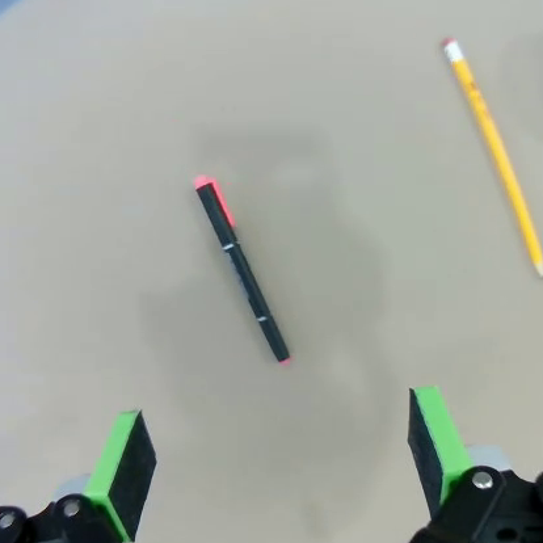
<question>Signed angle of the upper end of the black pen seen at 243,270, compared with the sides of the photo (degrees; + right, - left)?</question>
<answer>-24</answer>
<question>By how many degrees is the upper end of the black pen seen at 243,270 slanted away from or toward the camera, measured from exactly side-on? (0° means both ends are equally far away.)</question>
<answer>4° toward.</answer>
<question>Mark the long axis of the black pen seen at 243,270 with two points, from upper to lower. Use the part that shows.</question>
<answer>201,175 and 285,364</answer>
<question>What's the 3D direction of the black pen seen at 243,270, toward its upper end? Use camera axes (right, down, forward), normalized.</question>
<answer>[-0.40, -0.91, -0.09]</answer>
